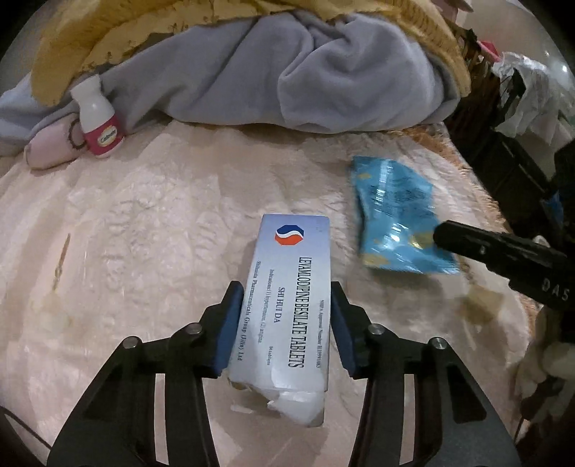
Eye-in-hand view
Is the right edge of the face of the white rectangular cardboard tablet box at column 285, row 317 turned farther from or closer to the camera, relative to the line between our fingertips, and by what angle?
4° closer to the camera
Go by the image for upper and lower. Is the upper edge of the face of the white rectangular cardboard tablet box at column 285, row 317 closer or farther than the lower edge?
farther
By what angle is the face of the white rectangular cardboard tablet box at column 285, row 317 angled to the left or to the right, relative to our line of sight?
3° to the left
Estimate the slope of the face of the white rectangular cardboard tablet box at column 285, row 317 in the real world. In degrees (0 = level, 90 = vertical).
17°
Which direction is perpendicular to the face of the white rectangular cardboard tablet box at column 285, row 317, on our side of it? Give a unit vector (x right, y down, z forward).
[-0.05, -0.67, -0.74]
